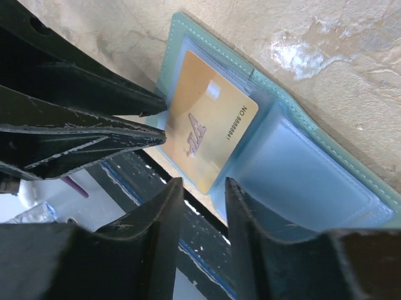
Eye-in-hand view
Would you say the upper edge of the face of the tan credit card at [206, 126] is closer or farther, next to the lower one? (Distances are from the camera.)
closer
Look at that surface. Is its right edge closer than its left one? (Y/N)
Y
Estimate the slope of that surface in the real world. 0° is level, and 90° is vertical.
4°
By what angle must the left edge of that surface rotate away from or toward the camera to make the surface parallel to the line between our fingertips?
turn it 41° toward the camera
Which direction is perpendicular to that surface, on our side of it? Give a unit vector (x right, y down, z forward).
(-0.67, 0.37, -0.64)
